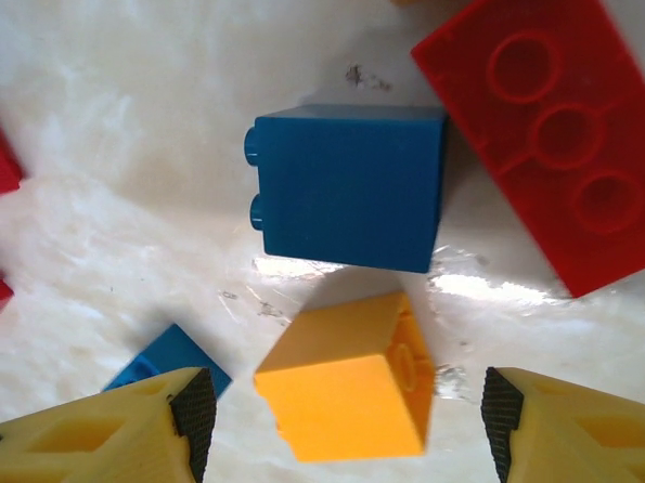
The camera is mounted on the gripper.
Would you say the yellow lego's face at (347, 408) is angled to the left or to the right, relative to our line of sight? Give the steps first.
Normal (right, down, forward): [-0.33, 0.36, -0.87]
Result: left

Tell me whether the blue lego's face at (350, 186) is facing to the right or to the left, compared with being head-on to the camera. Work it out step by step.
Normal (right, down, forward): [-0.34, 0.35, -0.87]
Result: left

